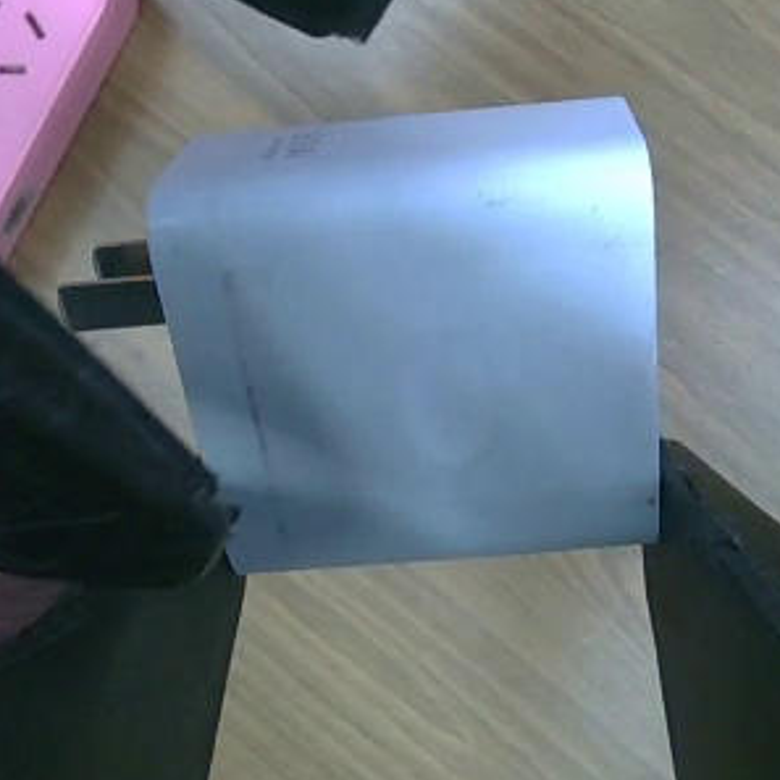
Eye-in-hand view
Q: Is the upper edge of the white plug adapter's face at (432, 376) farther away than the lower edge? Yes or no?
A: No.
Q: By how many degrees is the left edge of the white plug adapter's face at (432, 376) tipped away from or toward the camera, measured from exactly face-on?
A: Away from the camera by 4 degrees.
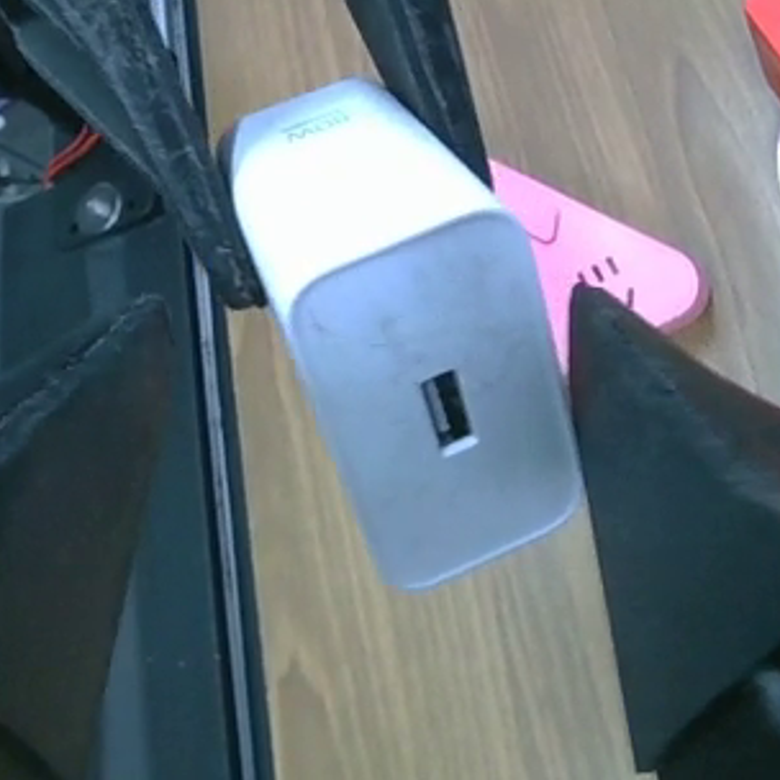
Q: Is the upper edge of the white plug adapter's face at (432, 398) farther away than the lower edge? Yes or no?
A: No.
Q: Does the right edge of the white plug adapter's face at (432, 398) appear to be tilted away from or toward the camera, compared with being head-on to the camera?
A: Away from the camera.
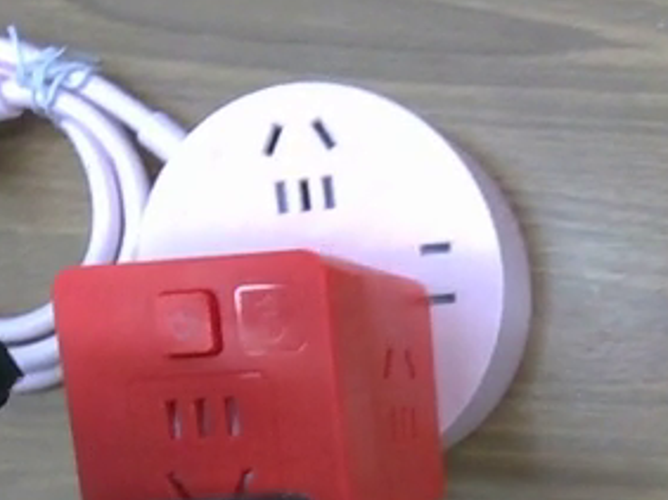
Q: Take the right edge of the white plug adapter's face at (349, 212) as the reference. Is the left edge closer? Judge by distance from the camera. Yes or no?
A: No.
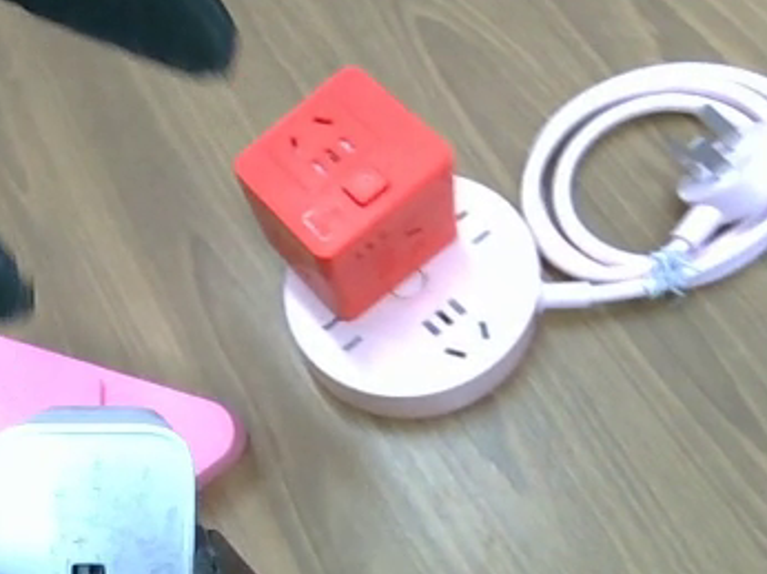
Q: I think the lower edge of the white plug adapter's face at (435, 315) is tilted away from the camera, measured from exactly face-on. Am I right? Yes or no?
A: No.
